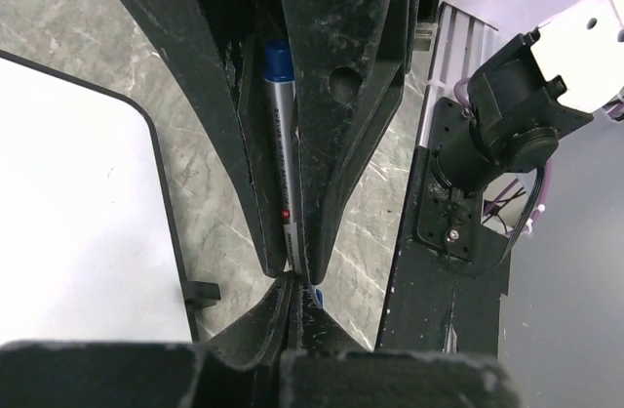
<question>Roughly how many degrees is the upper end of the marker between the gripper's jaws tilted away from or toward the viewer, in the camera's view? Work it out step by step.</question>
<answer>Ends: upper column 278, row 41; lower column 293, row 274
Axis, lower to upper (right, down, forward): (-0.02, -0.82, -0.57)
Result: Toward by 32 degrees.</answer>
